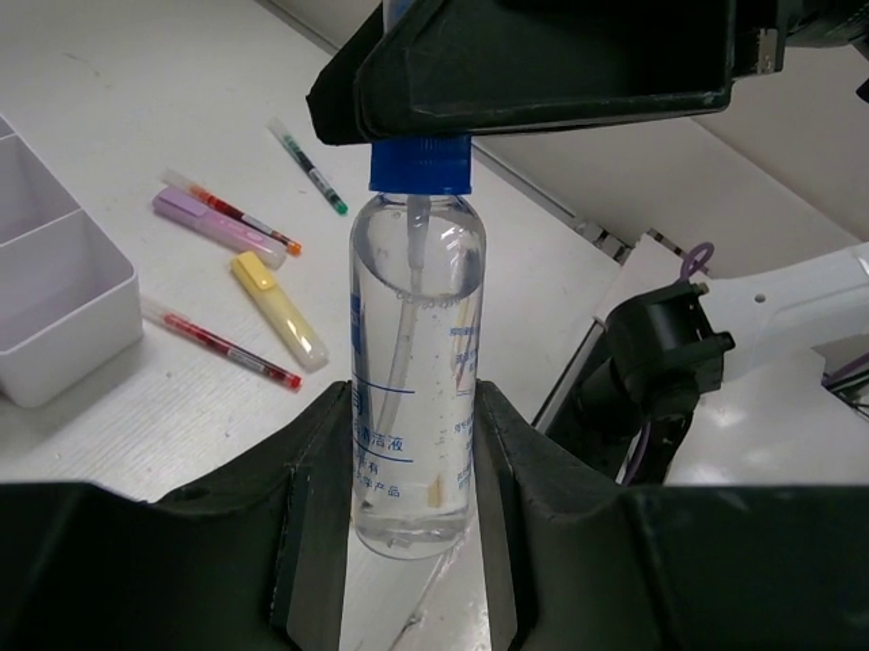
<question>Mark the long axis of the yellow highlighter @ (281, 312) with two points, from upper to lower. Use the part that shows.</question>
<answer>(239, 255) and (321, 367)</answer>
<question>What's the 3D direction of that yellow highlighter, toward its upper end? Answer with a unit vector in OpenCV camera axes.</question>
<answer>(-0.61, -0.77, 0.18)</answer>
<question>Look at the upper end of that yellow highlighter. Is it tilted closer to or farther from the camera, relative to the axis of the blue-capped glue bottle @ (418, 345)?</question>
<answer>farther</answer>
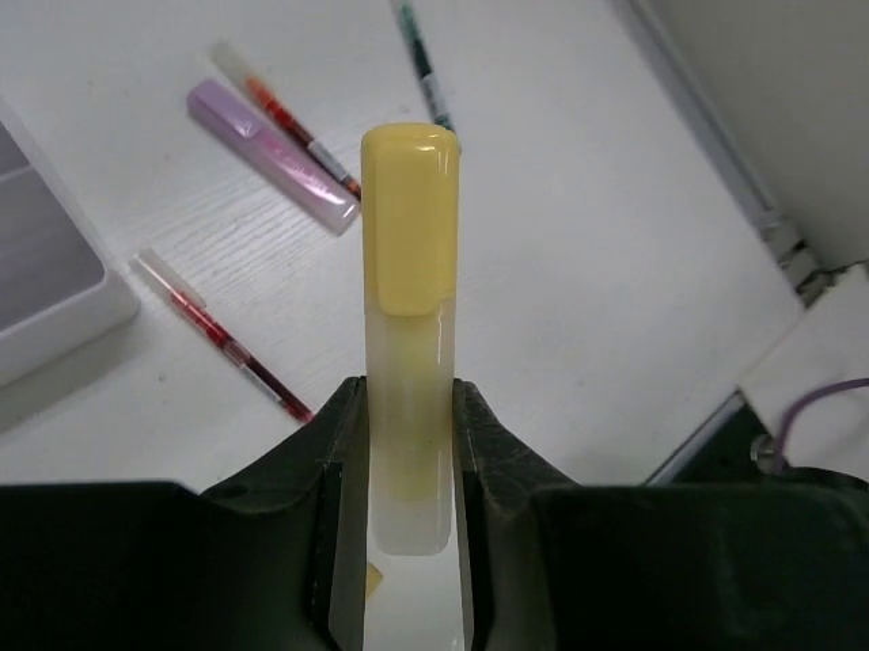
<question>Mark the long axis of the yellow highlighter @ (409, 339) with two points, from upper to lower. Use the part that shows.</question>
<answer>(408, 125) and (410, 555)</answer>
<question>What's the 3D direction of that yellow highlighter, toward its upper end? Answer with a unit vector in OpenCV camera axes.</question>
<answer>(0.01, -0.94, -0.35)</answer>
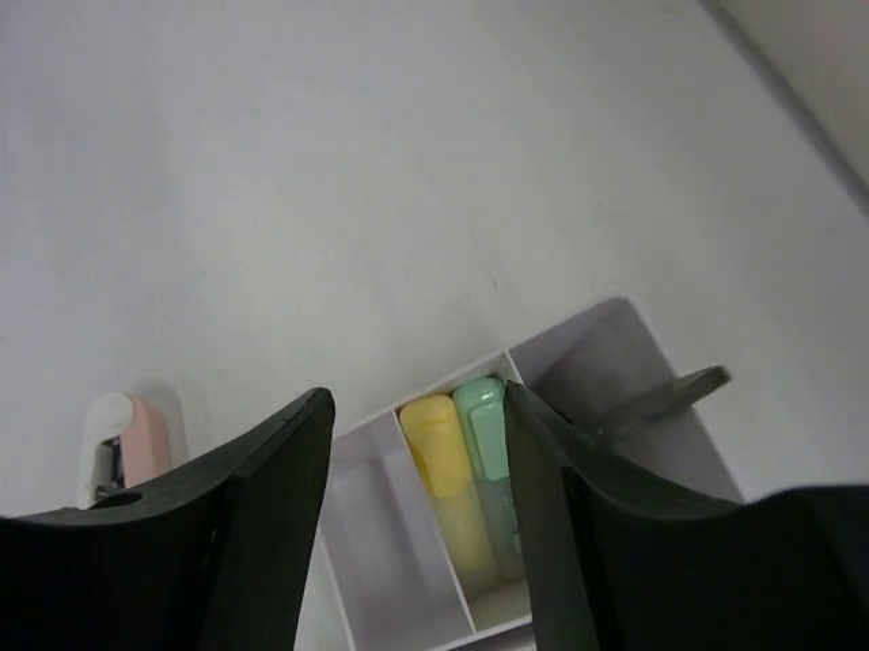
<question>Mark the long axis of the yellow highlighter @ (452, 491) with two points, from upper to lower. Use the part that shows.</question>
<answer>(424, 398) and (483, 592)</answer>
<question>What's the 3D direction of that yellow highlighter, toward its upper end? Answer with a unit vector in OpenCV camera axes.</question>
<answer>(-0.25, -0.89, -0.38)</answer>
